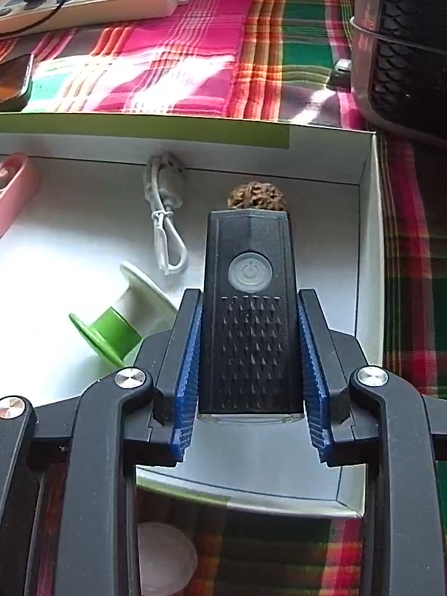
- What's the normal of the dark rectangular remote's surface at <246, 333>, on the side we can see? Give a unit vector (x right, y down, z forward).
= [-0.07, -0.41, -0.91]
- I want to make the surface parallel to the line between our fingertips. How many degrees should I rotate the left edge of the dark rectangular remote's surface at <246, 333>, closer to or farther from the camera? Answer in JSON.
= {"turn": "closer", "degrees": 2}
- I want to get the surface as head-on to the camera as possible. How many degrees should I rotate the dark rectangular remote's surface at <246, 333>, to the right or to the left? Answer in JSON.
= {"turn": "right", "degrees": 1}
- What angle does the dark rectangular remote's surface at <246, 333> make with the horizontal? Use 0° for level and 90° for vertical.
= 1°.
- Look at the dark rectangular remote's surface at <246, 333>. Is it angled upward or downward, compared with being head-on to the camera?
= Up.
